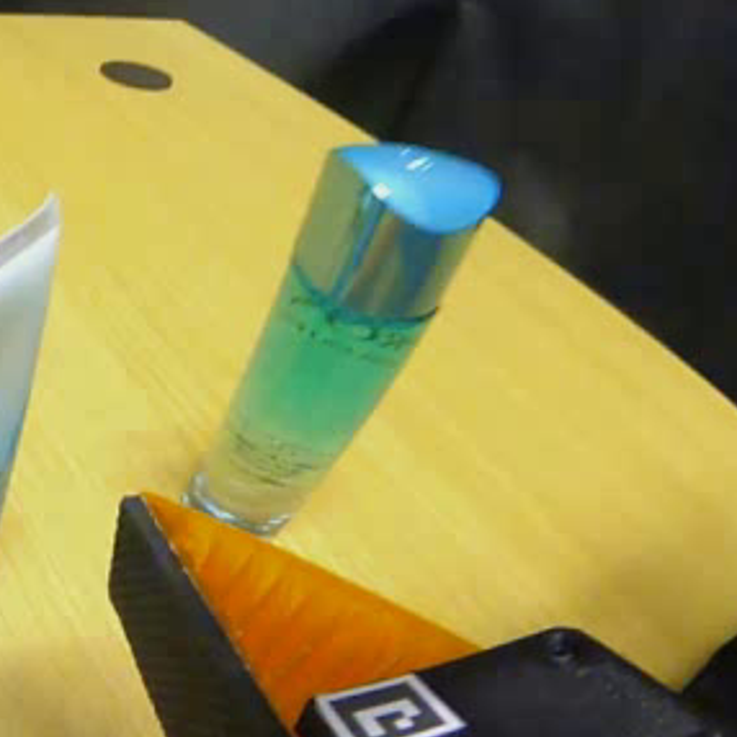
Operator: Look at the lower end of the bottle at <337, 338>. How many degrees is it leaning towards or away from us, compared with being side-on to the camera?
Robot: 42 degrees away
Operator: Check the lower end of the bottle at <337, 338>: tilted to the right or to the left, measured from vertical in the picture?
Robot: left
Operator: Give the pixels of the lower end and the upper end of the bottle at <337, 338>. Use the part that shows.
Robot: <231, 523> and <422, 144>
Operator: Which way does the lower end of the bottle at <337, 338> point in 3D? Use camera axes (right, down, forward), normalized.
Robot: (-0.35, 0.69, 0.63)
